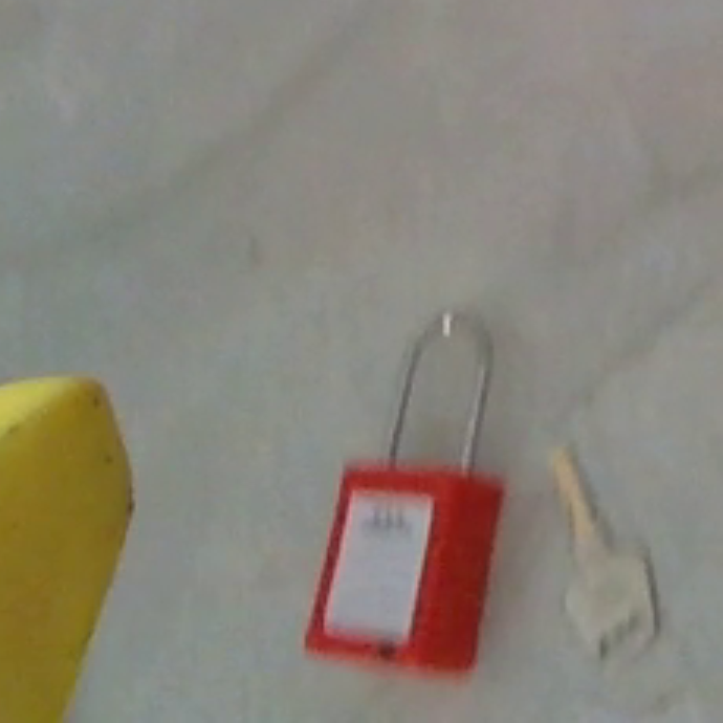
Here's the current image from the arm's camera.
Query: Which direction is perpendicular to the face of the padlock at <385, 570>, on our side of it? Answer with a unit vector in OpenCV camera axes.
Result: x=-0.65, y=-0.25, z=-0.72
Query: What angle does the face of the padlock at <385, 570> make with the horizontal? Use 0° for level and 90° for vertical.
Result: 0 degrees
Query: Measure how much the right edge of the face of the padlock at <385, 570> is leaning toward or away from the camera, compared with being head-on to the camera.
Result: 40 degrees toward
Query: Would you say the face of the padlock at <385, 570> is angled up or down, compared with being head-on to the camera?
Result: up
